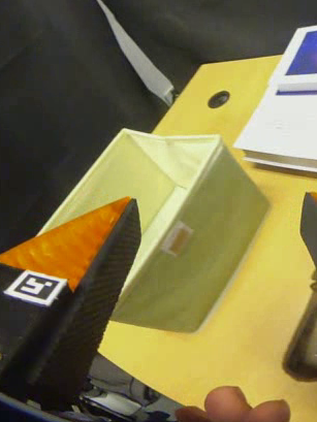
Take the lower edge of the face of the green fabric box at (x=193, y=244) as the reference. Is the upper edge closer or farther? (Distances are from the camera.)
Closer.
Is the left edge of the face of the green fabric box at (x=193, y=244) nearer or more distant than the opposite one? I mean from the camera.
Nearer.
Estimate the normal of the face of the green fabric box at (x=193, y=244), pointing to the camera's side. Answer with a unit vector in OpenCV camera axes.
x=0.68, y=0.22, z=-0.70
